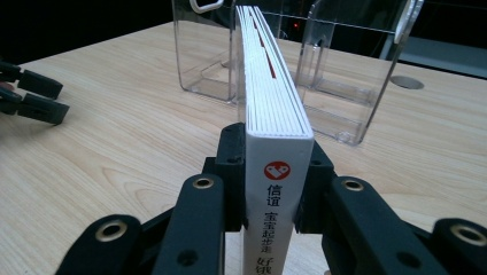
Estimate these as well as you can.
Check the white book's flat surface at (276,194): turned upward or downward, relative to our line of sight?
down
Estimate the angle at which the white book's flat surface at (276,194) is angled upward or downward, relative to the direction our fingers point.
12 degrees down
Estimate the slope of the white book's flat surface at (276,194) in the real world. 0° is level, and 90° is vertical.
82 degrees
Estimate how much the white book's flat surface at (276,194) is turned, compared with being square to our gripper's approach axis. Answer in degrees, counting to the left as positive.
-1
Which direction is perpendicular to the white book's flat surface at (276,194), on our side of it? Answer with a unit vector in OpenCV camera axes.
(0.03, 0.50, -0.87)
